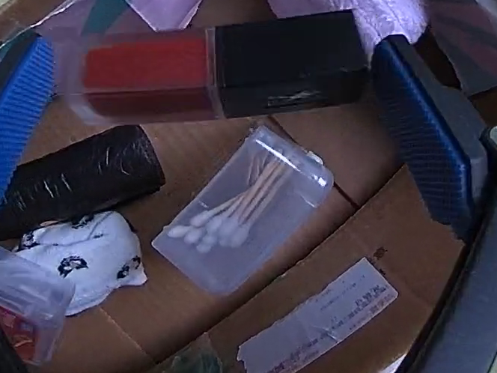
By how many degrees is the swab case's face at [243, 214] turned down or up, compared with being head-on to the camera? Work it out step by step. Normal (right, down, forward): (-0.11, 0.24, -0.96)
Result: 18° down
